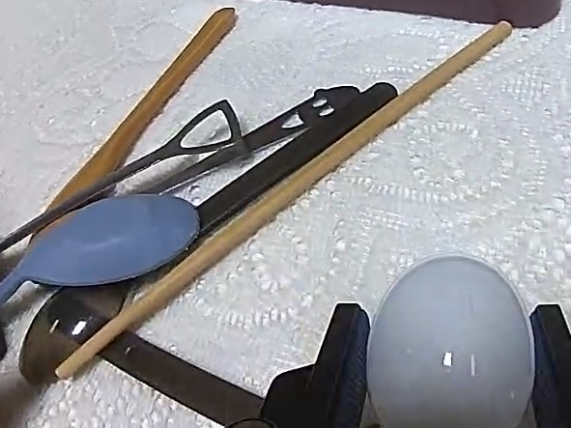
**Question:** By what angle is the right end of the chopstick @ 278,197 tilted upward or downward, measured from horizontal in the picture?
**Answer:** up by 38 degrees

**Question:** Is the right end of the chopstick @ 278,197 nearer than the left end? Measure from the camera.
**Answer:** no

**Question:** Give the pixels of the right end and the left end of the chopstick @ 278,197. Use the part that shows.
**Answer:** 510,25 and 58,378

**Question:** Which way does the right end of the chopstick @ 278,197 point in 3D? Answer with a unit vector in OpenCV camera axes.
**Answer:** x=0.78, y=-0.61, z=0.16

